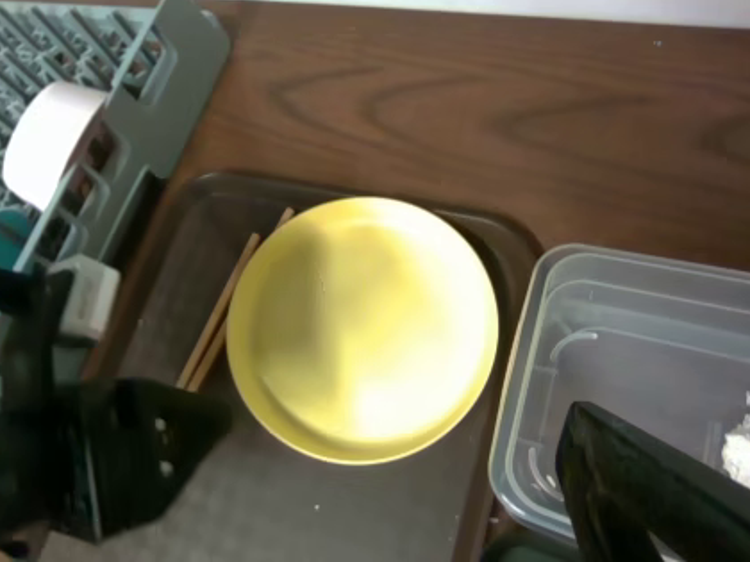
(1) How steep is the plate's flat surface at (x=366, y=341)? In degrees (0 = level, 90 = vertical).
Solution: 2 deg
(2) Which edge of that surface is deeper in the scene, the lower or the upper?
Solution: Upper
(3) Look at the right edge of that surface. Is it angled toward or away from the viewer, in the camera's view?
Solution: Toward
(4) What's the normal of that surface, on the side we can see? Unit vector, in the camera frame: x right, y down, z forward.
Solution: [-0.18, -0.32, -0.93]
